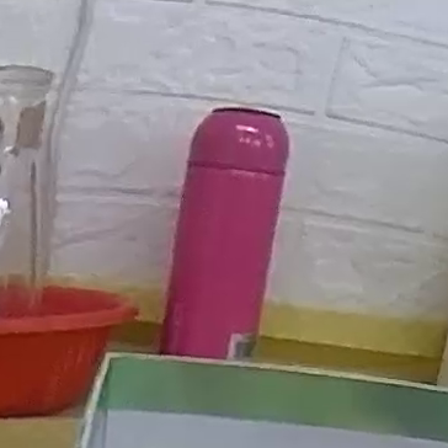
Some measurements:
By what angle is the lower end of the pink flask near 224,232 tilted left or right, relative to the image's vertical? 8 deg left
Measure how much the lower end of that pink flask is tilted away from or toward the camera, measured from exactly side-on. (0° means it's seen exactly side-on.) 2 deg away from the camera
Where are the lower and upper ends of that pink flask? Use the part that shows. 208,358 and 243,108
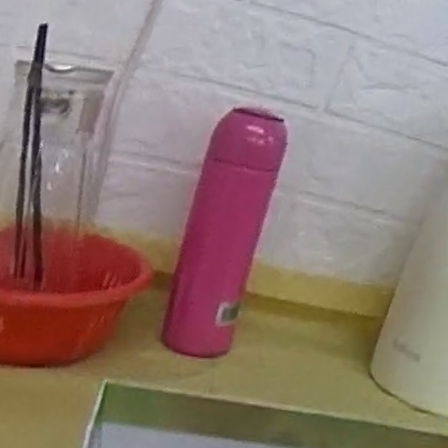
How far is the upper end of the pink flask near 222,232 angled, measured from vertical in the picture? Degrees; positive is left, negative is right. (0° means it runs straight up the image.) -15
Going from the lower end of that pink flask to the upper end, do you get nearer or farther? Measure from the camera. nearer
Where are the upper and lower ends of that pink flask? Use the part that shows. 260,109 and 194,357
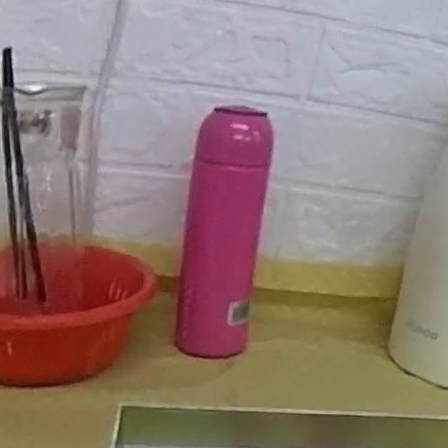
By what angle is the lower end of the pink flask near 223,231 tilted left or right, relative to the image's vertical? 6 deg left
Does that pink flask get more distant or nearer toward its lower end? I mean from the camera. more distant
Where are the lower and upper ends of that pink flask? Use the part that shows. 212,358 and 240,106
